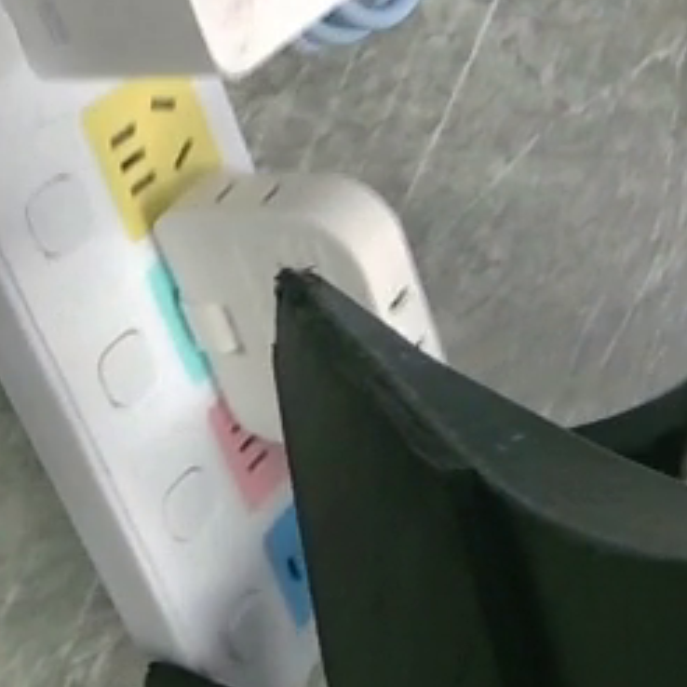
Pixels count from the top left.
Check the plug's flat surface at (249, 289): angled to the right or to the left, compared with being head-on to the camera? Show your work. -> Normal (right, down, forward): [-0.48, 0.56, -0.68]
Result: left
